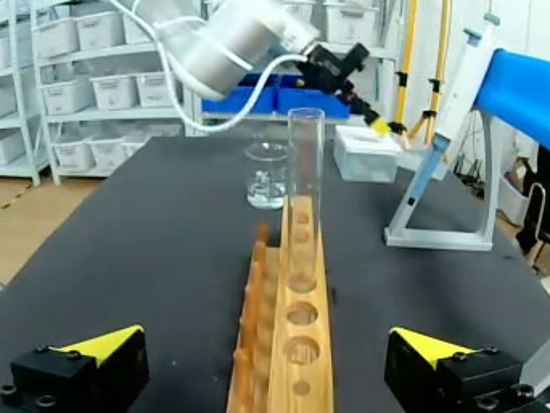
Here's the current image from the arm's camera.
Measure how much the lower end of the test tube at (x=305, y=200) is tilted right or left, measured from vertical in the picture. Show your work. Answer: Ends: lower (x=302, y=291); upper (x=306, y=108)
Result: 1 degree left
